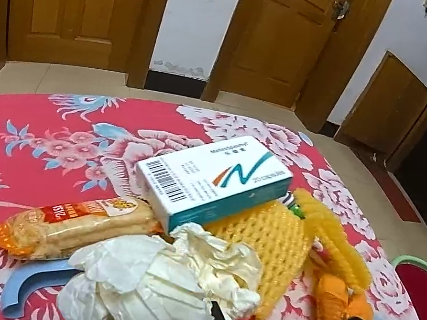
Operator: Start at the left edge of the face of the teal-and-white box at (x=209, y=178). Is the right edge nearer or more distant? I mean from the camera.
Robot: More distant.
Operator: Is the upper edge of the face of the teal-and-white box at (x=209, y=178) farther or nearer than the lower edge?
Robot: Farther.
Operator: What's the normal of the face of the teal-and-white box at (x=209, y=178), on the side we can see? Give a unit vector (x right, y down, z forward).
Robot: [0.13, -0.78, -0.61]
